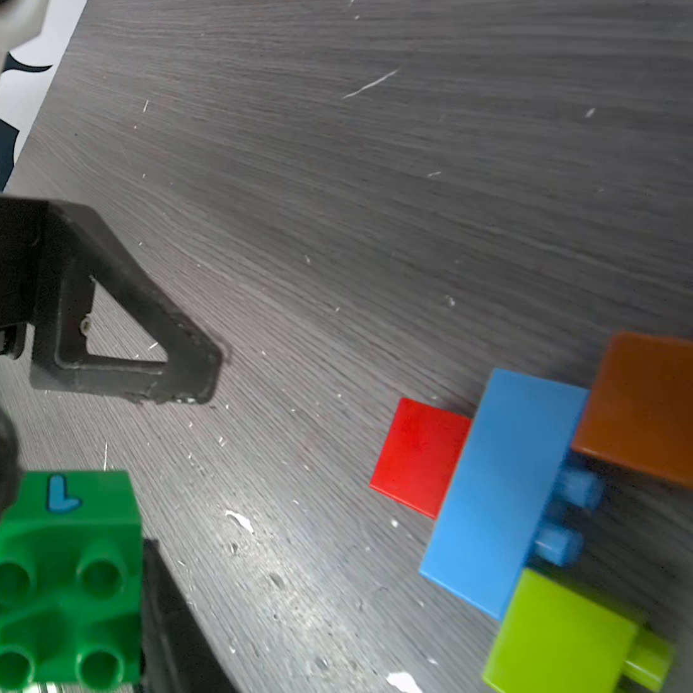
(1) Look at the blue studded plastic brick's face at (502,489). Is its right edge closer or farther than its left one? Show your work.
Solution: Normal (right, down, forward): [-0.42, -0.23, -0.88]
Result: closer
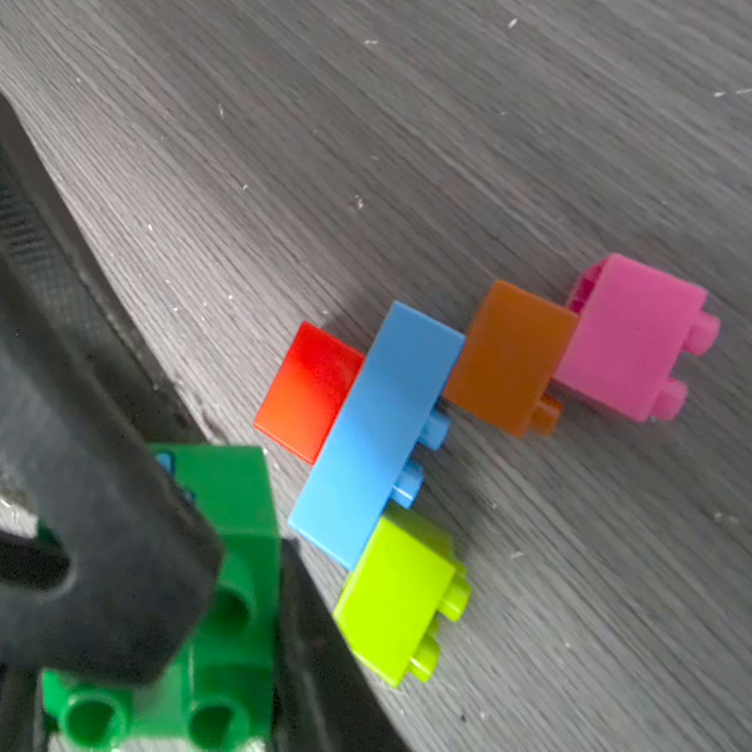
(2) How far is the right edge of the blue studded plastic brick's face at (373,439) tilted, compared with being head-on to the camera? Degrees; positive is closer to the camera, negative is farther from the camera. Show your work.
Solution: Normal (right, down, forward): [-0.11, 0.00, -0.99]
Result: 7
